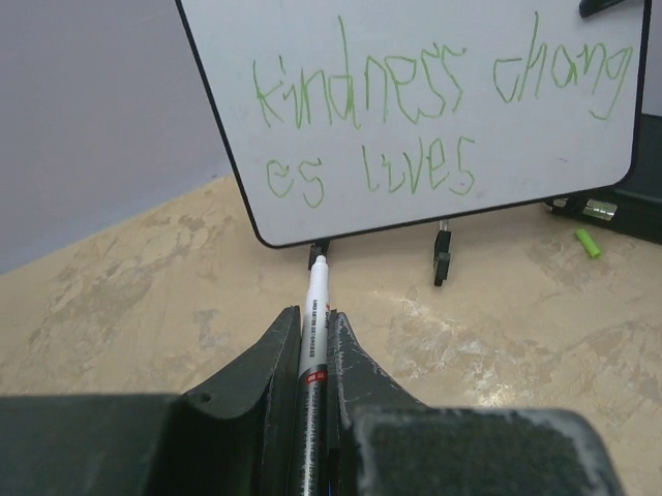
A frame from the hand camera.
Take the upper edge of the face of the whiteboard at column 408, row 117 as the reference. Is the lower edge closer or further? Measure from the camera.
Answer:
further
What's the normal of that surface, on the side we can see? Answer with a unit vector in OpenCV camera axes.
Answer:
[-0.05, 0.48, -0.87]
